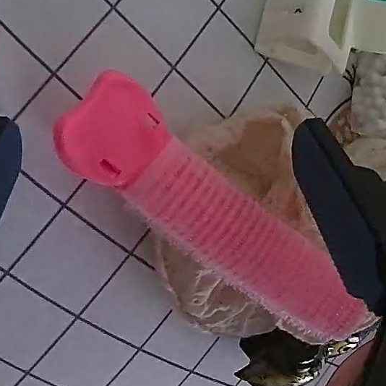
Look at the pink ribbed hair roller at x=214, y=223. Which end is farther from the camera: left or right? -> the right end
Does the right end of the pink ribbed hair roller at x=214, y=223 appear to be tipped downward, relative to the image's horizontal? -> yep
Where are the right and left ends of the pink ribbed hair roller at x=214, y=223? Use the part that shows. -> x=359, y=334 and x=76, y=98
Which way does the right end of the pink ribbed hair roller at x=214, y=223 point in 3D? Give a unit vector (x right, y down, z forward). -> [0.71, 0.64, 0.29]
